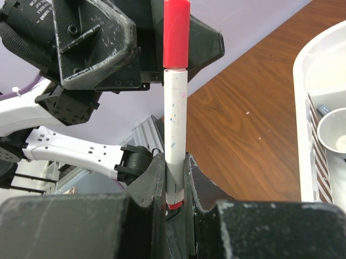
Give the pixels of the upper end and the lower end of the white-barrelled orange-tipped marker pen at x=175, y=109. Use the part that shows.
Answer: x=176, y=0 and x=175, y=209
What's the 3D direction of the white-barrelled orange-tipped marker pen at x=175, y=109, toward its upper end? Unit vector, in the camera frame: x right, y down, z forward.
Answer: (0.00, -0.93, -0.38)
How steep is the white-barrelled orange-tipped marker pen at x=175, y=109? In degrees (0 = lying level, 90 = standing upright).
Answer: 49 degrees
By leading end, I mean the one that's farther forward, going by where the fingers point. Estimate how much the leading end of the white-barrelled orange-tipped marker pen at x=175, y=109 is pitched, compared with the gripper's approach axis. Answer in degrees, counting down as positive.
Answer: -63
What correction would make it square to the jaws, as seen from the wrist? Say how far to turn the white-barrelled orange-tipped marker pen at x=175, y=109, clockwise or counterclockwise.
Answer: Turn it counterclockwise by 1 degree
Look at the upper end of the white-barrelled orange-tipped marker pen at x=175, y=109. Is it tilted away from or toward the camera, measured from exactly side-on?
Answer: Toward the camera
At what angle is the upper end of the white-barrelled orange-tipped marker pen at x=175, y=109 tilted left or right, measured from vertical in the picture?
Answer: 0 degrees
